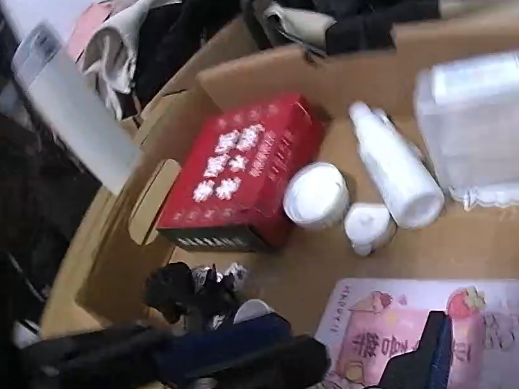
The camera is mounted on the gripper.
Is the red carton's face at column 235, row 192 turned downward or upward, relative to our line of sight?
Up
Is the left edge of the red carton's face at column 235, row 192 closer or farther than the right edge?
Farther
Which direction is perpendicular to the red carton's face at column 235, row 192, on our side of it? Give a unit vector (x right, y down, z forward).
x=-0.59, y=-0.57, z=-0.57
